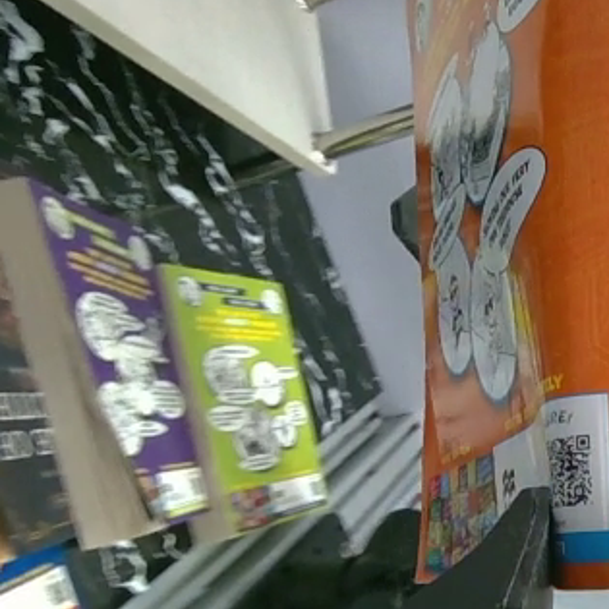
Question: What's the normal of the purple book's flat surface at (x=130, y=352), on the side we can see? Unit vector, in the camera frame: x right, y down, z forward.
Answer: [0.95, -0.24, -0.18]

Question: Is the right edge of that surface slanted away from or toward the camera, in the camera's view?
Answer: Away from the camera

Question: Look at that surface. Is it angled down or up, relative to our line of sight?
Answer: Up

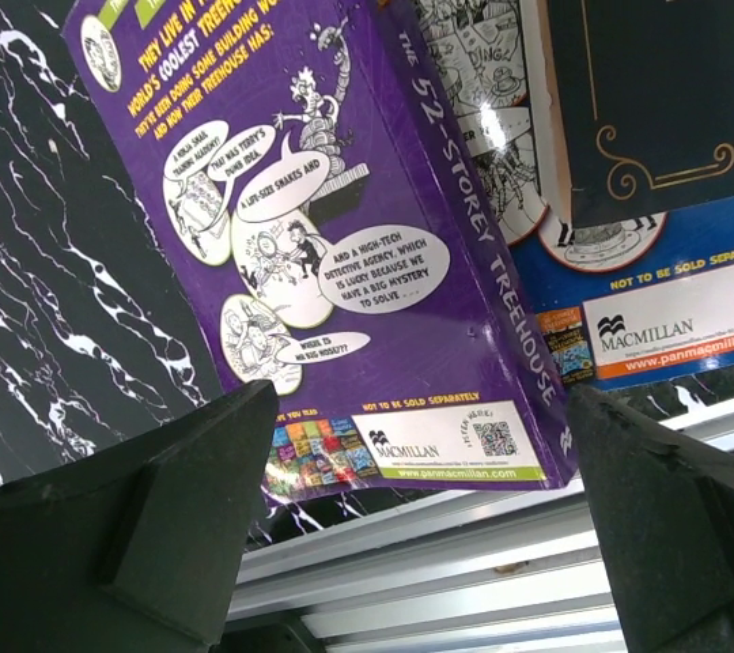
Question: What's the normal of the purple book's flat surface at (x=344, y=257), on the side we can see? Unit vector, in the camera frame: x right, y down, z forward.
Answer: [-0.61, 0.43, -0.67]

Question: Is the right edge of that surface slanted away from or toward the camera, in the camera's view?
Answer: Toward the camera

